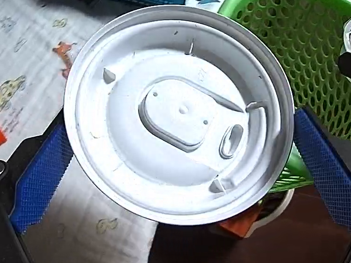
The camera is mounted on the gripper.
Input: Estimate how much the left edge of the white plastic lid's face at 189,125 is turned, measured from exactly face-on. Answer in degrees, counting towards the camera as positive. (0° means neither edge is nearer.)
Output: 11
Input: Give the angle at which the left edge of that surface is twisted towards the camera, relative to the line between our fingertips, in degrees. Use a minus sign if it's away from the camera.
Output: 9
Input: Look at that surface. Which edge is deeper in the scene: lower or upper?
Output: the upper edge
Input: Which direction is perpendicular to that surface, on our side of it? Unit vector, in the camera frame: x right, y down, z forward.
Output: (0.14, -0.24, -0.96)
